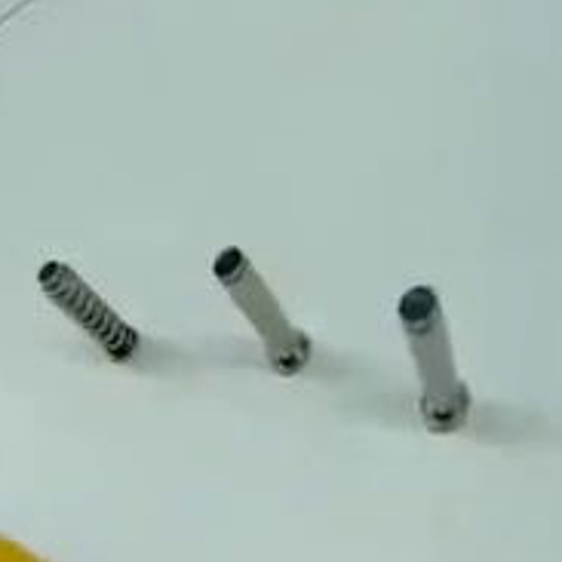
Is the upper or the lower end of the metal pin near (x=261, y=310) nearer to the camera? upper
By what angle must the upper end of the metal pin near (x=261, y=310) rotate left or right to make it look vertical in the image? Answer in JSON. {"turn": "right", "degrees": 34}
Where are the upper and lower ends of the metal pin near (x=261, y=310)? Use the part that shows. (x=221, y=253) and (x=299, y=368)
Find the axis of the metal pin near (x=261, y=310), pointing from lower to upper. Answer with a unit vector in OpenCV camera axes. x=-0.37, y=-0.55, z=-0.75
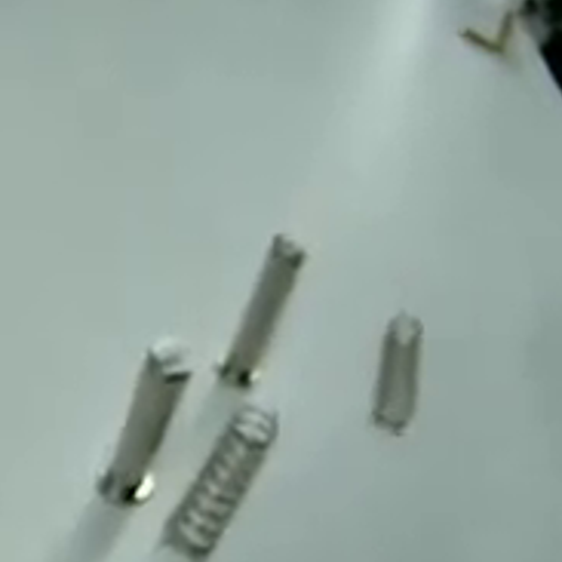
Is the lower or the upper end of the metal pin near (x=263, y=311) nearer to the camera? upper
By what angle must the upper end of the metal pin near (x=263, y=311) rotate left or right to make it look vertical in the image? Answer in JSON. {"turn": "left", "degrees": 23}
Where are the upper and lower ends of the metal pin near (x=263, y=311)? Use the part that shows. (x=292, y=239) and (x=232, y=382)
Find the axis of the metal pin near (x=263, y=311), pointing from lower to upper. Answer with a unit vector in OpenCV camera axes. x=0.32, y=-0.75, z=-0.57
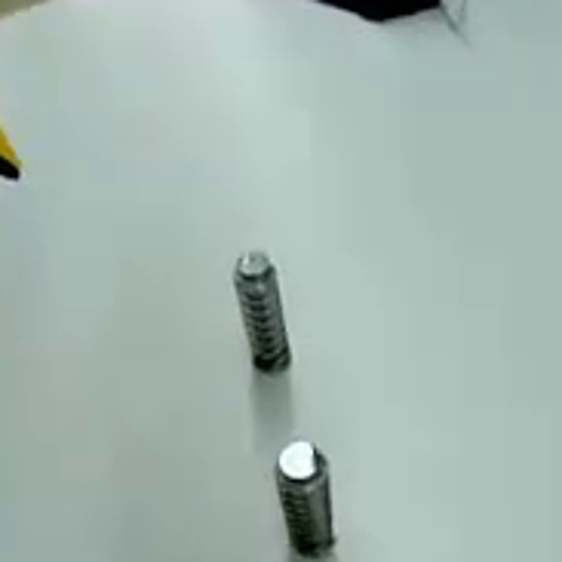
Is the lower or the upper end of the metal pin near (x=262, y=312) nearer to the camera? upper
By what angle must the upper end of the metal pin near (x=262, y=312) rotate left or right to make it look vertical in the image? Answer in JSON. {"turn": "right", "degrees": 12}
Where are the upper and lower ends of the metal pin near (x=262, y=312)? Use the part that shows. (x=249, y=252) and (x=275, y=371)
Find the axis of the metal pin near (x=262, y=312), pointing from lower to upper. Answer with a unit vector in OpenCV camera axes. x=-0.12, y=-0.69, z=-0.71
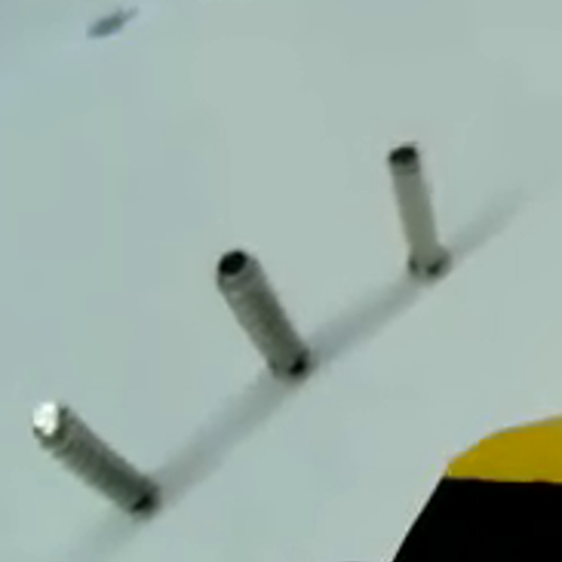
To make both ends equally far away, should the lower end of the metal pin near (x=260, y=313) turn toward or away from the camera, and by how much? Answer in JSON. {"turn": "toward", "degrees": 48}
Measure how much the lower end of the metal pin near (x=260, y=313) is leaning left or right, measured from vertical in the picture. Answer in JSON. {"direction": "right", "degrees": 31}
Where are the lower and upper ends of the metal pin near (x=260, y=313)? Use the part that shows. (x=297, y=373) and (x=226, y=252)
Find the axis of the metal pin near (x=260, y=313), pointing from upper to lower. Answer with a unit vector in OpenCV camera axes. x=0.32, y=0.62, z=0.71
